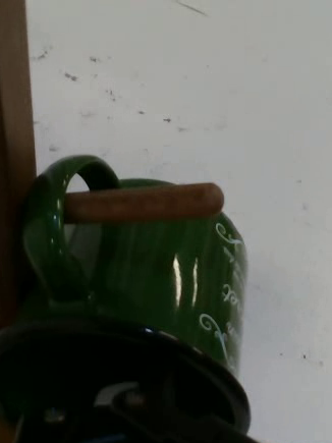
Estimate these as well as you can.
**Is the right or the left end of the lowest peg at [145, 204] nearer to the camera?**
Right.

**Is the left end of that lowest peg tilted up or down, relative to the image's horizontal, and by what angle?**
Down by 5 degrees.

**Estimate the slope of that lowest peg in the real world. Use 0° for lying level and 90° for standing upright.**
33 degrees.

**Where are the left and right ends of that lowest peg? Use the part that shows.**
[64, 211] and [223, 197]

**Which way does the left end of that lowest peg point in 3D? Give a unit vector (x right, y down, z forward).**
x=-0.87, y=0.07, z=0.48

